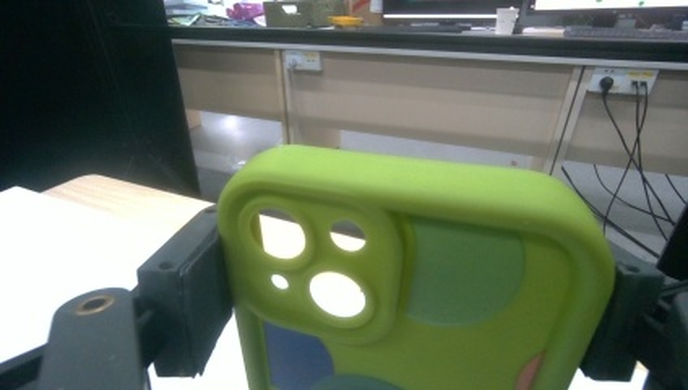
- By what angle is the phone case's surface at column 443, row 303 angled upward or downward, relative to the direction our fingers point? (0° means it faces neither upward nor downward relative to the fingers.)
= downward by 7°
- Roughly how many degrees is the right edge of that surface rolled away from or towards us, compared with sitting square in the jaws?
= towards us by 14°
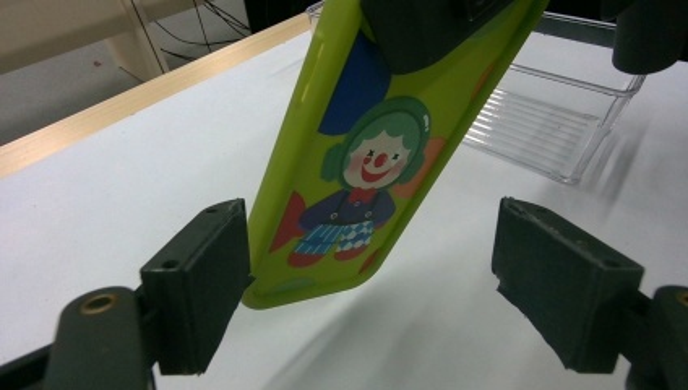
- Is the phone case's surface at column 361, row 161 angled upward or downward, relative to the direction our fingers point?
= downward
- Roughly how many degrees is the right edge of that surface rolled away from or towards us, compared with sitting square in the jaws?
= away from us by 30°
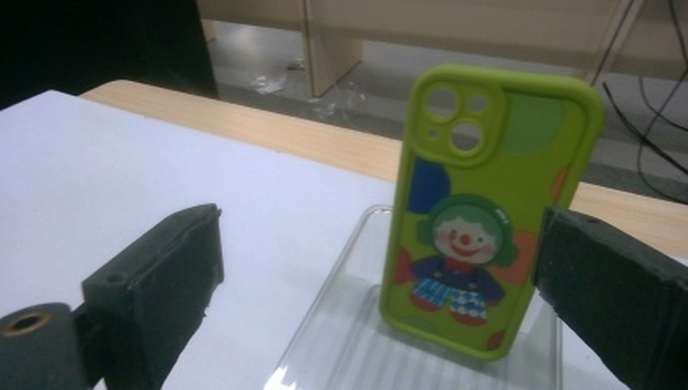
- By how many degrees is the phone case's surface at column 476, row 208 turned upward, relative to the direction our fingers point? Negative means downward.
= -8
